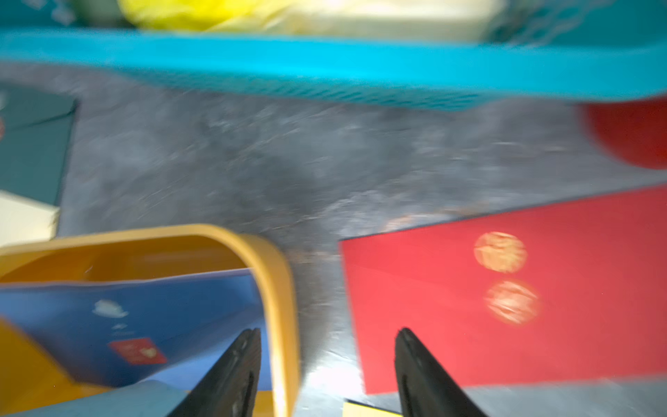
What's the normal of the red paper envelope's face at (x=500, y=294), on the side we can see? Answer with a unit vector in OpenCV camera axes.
x=-0.16, y=-0.01, z=-0.99
